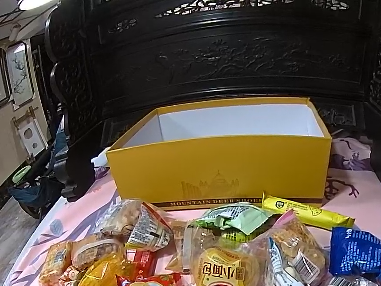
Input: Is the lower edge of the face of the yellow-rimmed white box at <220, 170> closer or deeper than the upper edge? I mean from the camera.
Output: Deeper
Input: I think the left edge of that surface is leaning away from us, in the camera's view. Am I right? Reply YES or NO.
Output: YES
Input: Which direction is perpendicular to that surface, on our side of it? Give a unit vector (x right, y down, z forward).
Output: x=-0.23, y=0.41, z=-0.88
